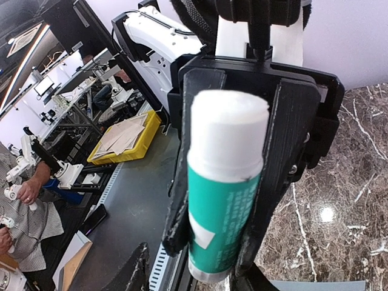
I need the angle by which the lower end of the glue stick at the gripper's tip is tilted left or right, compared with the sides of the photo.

7 degrees left

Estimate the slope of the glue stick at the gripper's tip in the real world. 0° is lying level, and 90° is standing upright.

59 degrees

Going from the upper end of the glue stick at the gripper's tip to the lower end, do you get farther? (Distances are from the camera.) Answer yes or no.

yes

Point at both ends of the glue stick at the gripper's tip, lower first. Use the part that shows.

[208, 282] and [230, 90]

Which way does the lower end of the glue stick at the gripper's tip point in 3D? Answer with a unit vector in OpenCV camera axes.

[-0.01, 0.88, 0.47]

